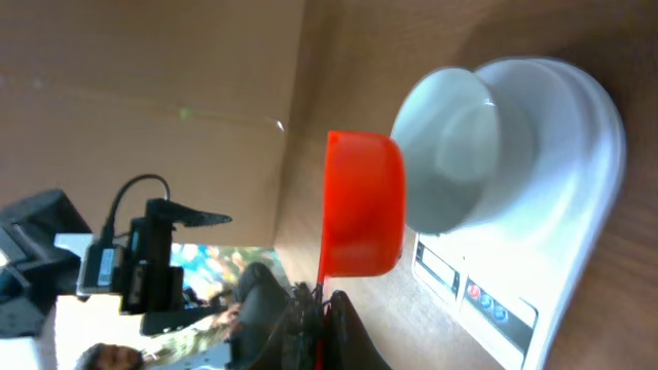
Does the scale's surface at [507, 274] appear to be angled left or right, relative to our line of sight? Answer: left
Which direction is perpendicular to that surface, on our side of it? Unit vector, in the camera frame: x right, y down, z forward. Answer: x=-0.94, y=0.05, z=-0.33
